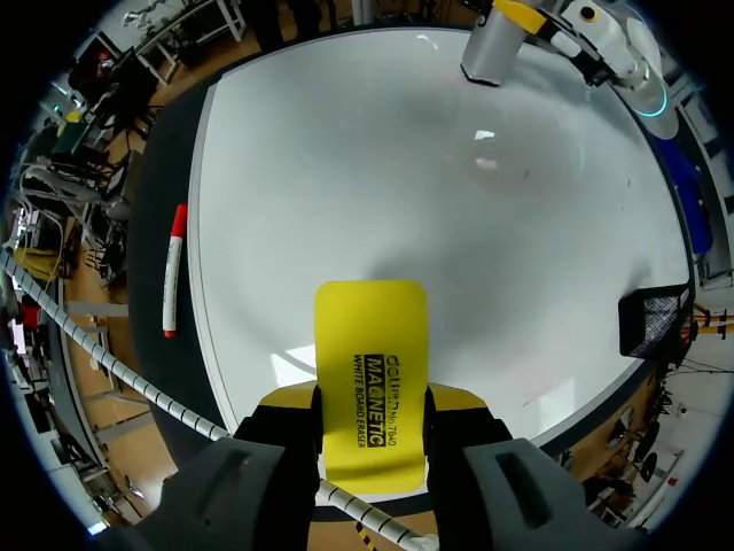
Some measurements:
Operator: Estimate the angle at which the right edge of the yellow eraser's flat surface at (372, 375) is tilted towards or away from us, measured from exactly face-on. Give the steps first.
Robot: Normal (right, down, forward): (-0.03, -0.24, -0.97)
Result: 0°
